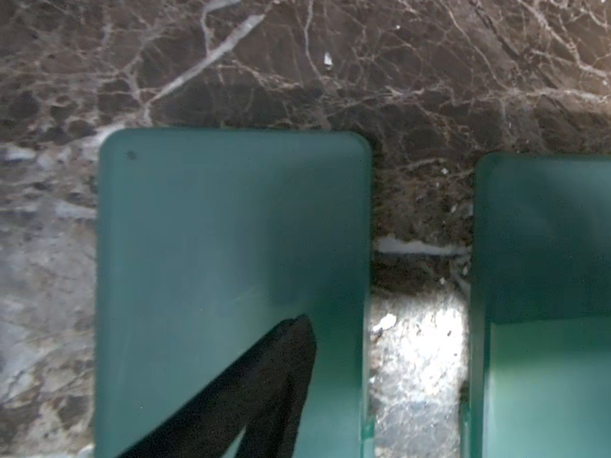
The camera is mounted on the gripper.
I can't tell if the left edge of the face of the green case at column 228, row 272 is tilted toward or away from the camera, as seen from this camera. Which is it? Away
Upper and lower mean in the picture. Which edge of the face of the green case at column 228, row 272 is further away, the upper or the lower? The lower edge
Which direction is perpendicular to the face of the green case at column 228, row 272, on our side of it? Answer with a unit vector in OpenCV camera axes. x=-0.28, y=0.20, z=-0.94
